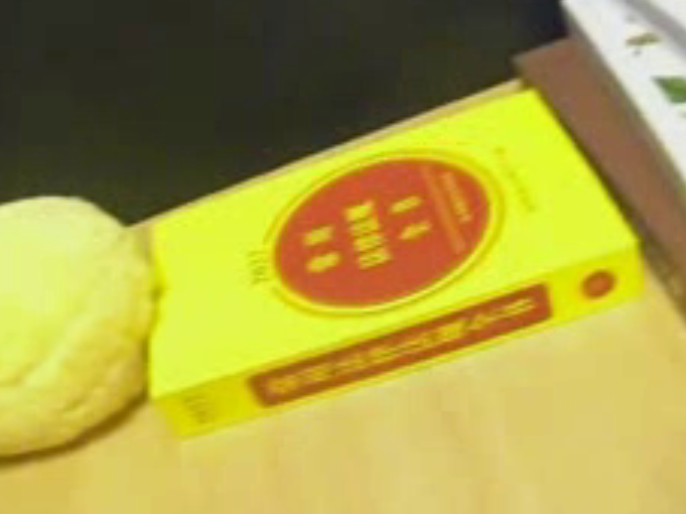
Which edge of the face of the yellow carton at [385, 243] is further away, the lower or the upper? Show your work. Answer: Normal (right, down, forward): x=-0.32, y=-0.72, z=-0.62
Result: The upper edge
